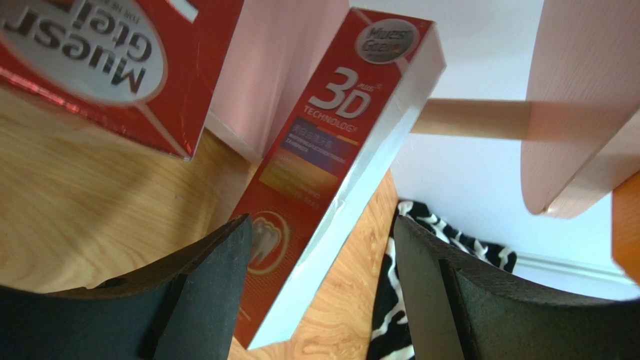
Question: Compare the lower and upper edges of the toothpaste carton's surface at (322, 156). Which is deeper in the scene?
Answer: upper

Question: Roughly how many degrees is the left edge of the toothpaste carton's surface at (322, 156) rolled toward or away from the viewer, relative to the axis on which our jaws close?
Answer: away by 23 degrees

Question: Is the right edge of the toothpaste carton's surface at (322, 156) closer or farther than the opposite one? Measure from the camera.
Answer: closer

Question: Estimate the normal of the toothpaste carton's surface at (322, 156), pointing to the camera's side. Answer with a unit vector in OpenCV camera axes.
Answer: [-0.40, -0.22, -0.89]

